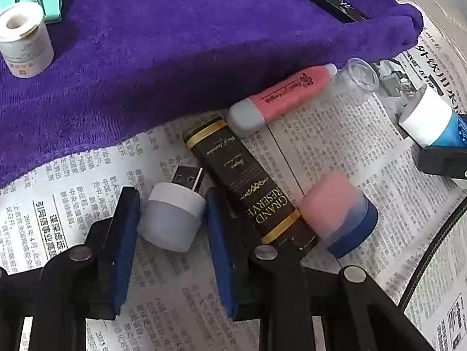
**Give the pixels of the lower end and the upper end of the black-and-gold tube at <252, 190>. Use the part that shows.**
<305, 254> and <198, 125>

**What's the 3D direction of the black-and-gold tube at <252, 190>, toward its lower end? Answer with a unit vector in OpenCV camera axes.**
(0.64, 0.76, -0.11)

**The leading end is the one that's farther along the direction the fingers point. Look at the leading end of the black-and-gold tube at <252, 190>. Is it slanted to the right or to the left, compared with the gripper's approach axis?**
Left.

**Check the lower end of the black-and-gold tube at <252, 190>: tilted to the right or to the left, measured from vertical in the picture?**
Right.

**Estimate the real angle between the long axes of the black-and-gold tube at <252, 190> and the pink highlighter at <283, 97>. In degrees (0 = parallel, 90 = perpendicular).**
86 deg.

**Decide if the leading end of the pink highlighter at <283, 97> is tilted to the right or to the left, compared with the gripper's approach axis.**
Right.

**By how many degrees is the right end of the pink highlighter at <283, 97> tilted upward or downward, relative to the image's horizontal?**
Up by 30 deg.

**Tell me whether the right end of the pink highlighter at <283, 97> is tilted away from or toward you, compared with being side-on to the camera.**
Away.

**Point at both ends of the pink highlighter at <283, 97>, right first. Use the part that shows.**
<335, 66> and <230, 127>

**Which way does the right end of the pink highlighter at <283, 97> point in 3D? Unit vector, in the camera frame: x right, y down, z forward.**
(0.77, -0.49, 0.42)

